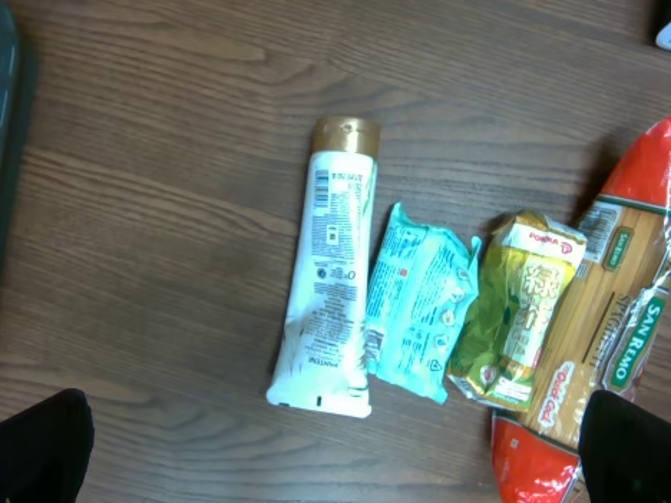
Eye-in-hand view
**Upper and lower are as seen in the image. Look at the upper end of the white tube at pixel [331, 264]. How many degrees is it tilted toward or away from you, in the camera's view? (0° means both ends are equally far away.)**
Toward me by 7 degrees

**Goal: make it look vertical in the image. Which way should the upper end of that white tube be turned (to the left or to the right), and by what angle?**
Turn it to the left by 6 degrees

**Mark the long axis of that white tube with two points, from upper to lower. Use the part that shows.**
[346, 118] and [316, 412]

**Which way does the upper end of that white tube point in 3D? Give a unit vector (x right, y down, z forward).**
[0.10, -0.99, -0.09]

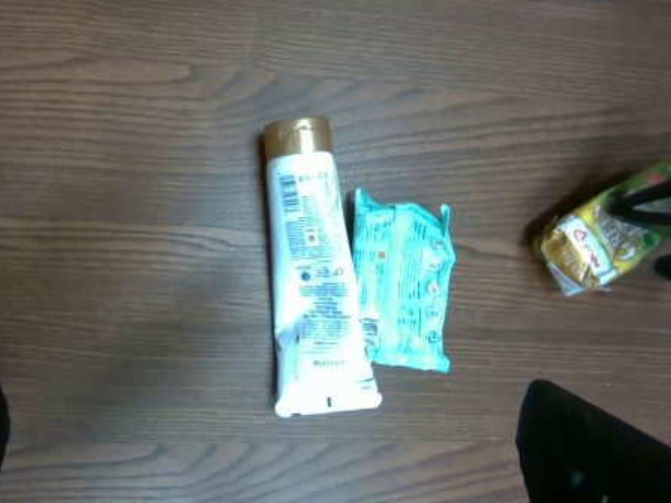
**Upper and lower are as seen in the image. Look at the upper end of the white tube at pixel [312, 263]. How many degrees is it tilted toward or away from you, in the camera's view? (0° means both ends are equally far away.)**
Toward me by 9 degrees

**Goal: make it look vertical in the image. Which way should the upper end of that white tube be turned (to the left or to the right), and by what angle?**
Turn it to the right by 7 degrees

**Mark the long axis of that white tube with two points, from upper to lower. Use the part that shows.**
[295, 119] and [330, 413]

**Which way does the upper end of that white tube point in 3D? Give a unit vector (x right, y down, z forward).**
[-0.11, -0.99, -0.13]

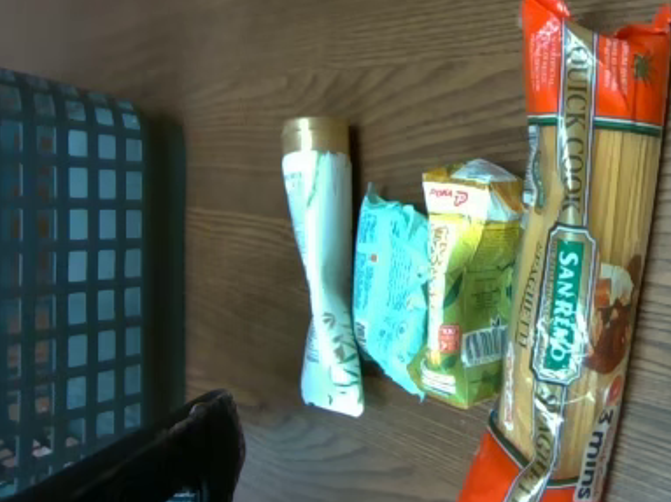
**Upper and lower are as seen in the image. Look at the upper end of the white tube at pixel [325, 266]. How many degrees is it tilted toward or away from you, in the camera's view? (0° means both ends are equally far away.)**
0 degrees

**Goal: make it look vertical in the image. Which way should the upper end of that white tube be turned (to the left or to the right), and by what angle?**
Turn it to the right by 4 degrees

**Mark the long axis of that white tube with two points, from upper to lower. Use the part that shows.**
[315, 118] and [337, 419]

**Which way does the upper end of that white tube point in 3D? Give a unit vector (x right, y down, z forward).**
[-0.08, -1.00, 0.02]

